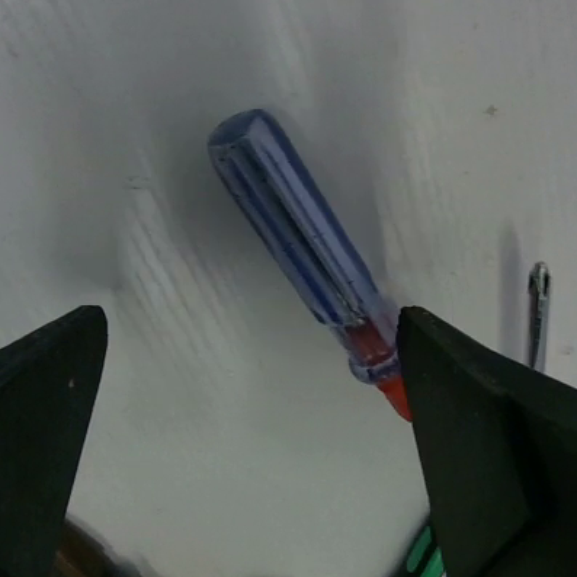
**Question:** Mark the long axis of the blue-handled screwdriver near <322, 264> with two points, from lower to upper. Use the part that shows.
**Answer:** <416, 417> and <231, 116>

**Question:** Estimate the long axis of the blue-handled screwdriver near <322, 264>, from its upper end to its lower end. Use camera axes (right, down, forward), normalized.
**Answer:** x=0.49, y=0.74, z=0.46

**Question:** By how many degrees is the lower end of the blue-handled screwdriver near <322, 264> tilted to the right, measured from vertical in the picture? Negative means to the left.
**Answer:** 32

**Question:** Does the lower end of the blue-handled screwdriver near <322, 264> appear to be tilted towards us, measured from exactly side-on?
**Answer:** no

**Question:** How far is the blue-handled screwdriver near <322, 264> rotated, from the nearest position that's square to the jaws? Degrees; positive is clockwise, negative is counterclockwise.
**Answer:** -32

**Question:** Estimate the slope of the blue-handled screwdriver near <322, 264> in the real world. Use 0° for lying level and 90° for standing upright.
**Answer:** 0°

